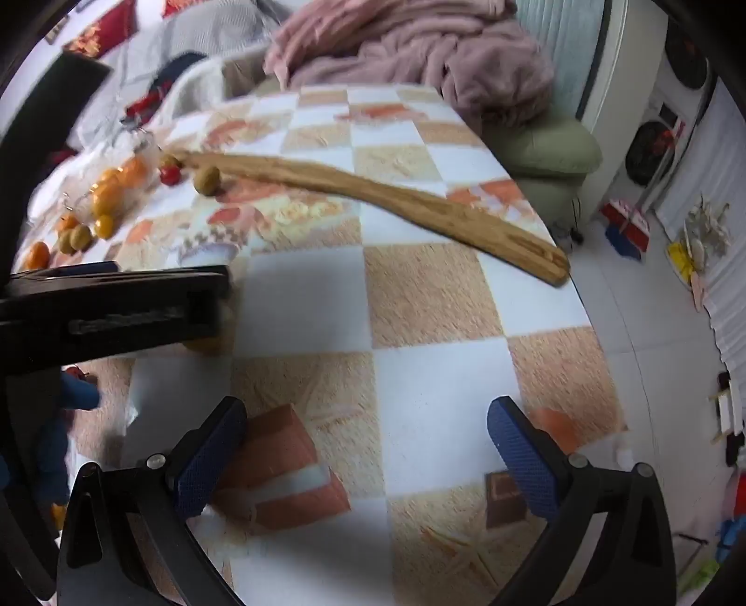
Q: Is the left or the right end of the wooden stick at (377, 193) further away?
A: the left end
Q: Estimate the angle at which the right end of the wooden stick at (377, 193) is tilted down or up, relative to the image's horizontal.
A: down by 16 degrees
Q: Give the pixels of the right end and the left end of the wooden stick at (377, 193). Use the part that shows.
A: (569, 273) and (172, 157)
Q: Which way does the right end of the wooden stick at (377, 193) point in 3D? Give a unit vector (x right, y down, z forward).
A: x=0.89, y=0.39, z=-0.24
